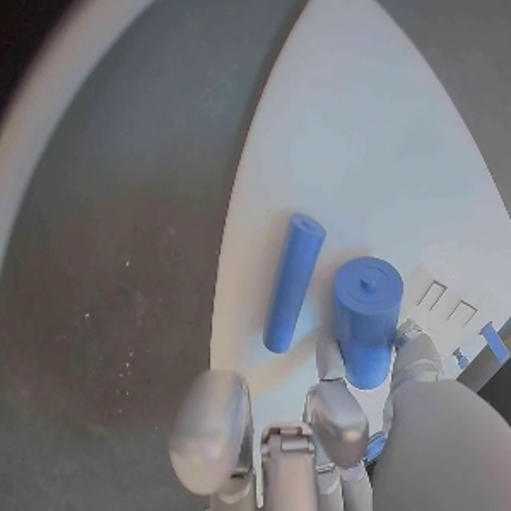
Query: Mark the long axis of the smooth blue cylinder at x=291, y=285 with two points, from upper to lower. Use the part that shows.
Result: x=310, y=218 and x=276, y=352
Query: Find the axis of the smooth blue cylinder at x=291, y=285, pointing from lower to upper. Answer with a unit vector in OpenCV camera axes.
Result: (0.17, -0.87, -0.46)
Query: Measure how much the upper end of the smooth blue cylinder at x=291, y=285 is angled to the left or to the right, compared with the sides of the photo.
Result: right by 14 degrees
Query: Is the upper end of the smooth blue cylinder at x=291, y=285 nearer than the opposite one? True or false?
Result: true
